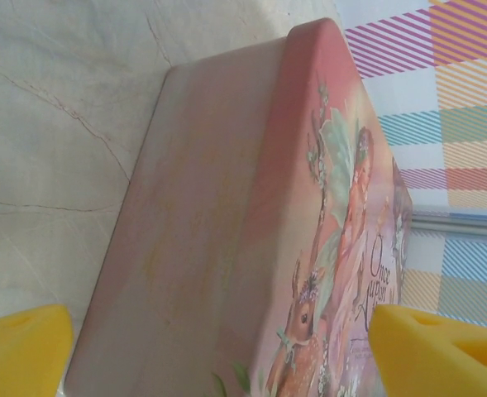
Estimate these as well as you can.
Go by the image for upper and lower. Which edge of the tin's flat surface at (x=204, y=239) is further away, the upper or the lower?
The upper edge.
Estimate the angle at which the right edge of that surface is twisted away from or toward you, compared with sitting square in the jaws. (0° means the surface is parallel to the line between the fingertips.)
Toward me by 36°.
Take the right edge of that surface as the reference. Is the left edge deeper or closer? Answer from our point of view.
Deeper.
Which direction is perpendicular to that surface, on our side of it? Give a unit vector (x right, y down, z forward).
[-0.52, -0.31, -0.79]
